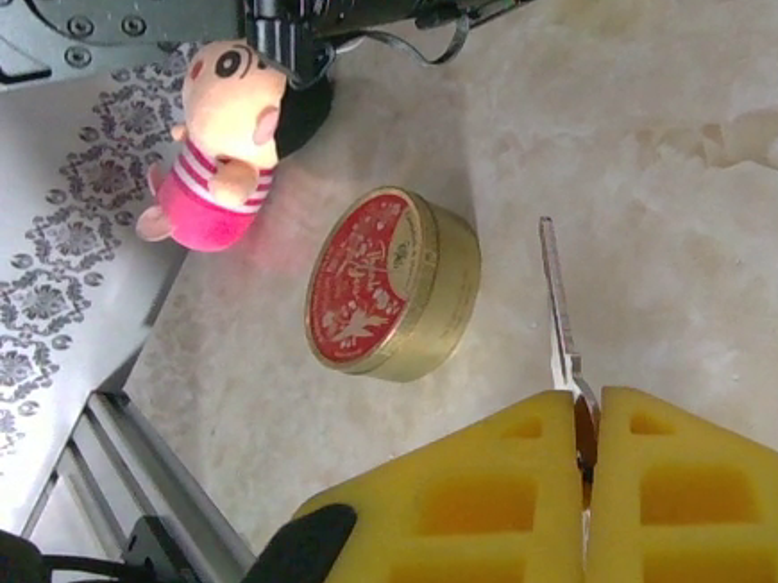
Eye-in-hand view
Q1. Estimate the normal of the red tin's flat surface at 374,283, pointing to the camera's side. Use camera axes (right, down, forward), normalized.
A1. x=-0.78, y=-0.28, z=-0.57

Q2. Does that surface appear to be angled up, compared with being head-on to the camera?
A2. Yes.

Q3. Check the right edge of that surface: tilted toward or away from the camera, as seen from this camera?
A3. Toward the camera.

